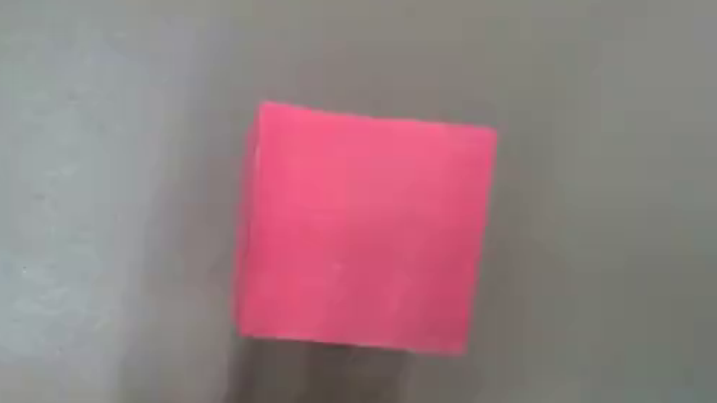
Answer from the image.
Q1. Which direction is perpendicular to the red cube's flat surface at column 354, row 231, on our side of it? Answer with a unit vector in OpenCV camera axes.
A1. (0.27, -0.06, -0.96)

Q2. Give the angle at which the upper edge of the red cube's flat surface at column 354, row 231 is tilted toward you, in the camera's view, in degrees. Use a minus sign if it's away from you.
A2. -1

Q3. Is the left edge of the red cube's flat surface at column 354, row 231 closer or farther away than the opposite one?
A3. closer

